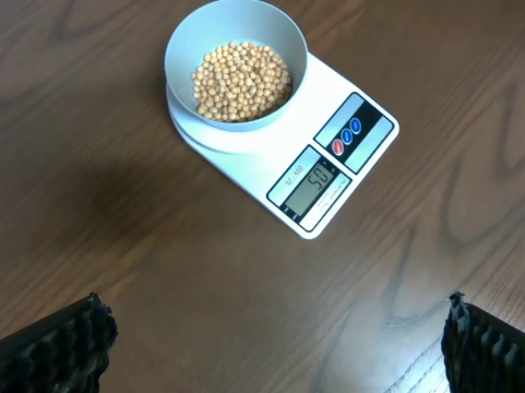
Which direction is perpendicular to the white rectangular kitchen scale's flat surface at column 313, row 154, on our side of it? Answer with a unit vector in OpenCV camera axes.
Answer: (0.04, -0.15, -0.99)
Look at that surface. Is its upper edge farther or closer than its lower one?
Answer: Farther
